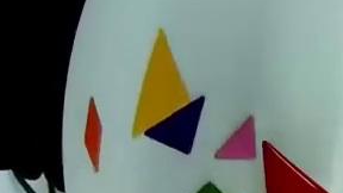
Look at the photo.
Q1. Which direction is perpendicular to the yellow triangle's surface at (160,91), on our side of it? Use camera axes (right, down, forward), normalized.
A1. x=-0.49, y=-0.03, z=-0.87

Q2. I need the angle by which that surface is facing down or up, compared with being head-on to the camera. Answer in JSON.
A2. {"direction": "up", "degrees": 4}

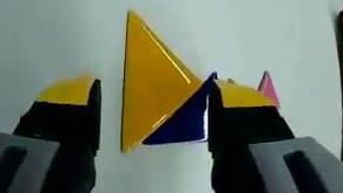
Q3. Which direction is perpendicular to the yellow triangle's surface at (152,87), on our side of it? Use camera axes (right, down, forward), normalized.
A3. x=0.21, y=0.07, z=-0.98

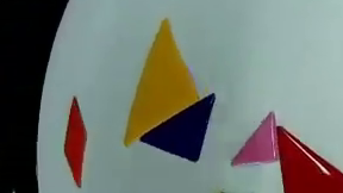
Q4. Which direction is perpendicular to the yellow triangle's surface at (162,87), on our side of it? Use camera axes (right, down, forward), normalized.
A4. x=-0.35, y=-0.14, z=-0.93

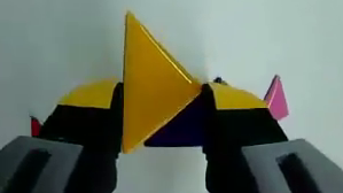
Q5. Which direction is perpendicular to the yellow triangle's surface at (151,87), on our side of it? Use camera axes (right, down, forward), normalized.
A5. x=0.05, y=0.19, z=-0.98

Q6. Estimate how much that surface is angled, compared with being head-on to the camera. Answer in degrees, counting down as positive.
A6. 9

